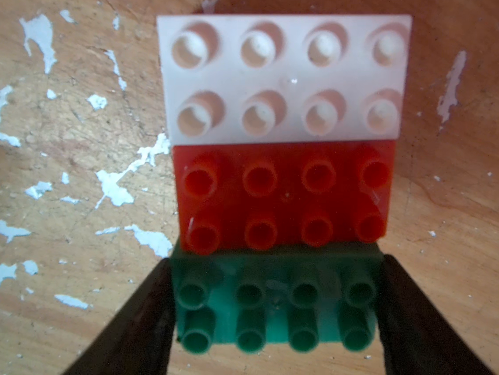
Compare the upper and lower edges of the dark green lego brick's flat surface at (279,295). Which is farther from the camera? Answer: lower
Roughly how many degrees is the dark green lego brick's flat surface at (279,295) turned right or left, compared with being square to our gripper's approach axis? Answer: 1° right
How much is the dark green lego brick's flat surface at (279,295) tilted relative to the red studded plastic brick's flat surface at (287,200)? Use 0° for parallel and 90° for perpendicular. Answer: 3°
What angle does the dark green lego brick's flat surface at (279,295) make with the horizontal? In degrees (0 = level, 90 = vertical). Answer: 4°
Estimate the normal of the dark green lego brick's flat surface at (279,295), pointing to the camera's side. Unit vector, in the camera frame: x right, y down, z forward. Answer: x=-0.07, y=0.45, z=-0.89
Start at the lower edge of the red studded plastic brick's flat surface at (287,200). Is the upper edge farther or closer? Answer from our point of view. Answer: closer
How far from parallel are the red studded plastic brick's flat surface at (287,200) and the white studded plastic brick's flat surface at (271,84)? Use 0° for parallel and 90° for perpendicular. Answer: 2°
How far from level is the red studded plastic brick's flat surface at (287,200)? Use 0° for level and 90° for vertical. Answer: 1°
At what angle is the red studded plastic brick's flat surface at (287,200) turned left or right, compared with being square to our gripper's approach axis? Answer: 4° right
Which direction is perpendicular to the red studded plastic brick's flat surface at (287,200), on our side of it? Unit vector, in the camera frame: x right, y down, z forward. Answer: x=-0.03, y=0.48, z=-0.88
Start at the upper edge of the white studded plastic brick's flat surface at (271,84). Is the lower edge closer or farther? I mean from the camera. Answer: farther
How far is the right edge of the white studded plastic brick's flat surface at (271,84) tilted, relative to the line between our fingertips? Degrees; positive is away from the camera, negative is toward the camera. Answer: 4
